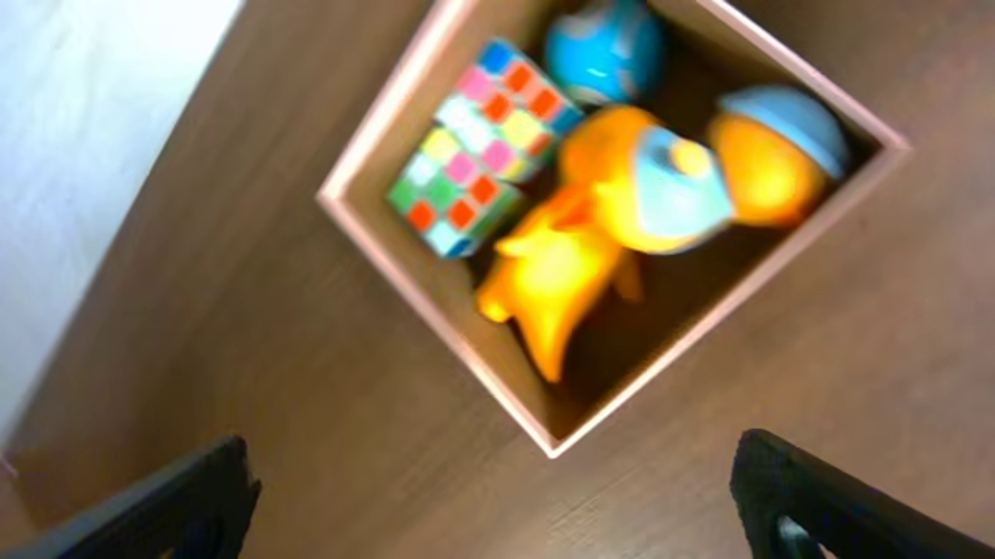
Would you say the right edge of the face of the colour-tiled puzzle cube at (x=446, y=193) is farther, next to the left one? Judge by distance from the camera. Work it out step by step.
Normal (right, down, forward): x=-0.41, y=0.09, z=-0.91
Result: no
